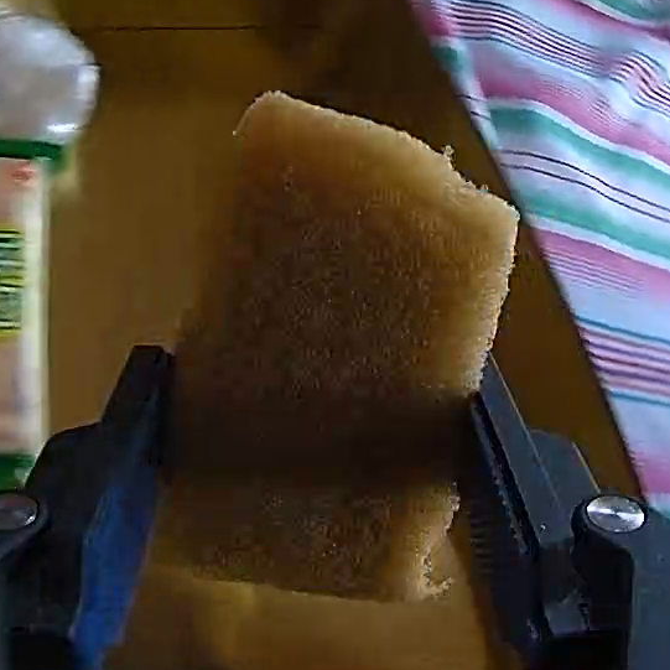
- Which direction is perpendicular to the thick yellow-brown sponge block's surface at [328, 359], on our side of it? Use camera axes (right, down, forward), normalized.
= x=0.05, y=0.15, z=-0.99
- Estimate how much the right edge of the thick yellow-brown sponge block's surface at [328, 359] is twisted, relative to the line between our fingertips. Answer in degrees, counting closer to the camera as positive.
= 0
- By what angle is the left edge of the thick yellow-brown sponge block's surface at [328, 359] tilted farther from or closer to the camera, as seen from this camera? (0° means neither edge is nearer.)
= closer by 2°
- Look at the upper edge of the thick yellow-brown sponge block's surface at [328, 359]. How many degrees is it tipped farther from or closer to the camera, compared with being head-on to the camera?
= closer by 11°
